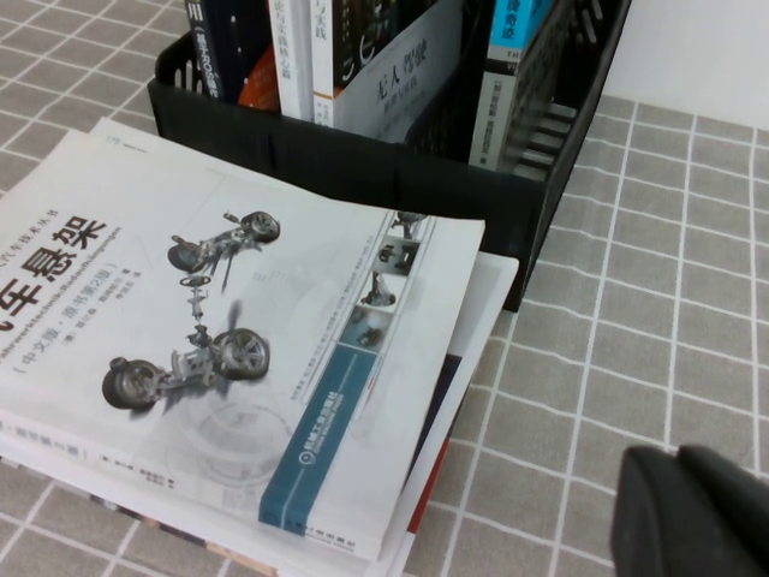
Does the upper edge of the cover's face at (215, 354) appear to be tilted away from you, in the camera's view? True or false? True.
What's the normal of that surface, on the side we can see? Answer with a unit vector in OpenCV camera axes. [0.06, -0.67, -0.74]
